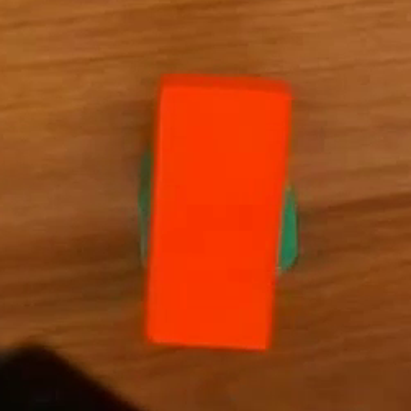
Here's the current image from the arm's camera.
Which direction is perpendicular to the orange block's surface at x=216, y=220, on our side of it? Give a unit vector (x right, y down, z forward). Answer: (-0.06, 0.29, -0.95)
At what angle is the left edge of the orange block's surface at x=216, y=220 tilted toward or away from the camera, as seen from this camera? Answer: 3° away.
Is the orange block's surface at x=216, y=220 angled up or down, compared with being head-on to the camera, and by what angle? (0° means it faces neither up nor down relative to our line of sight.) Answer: 18° down.
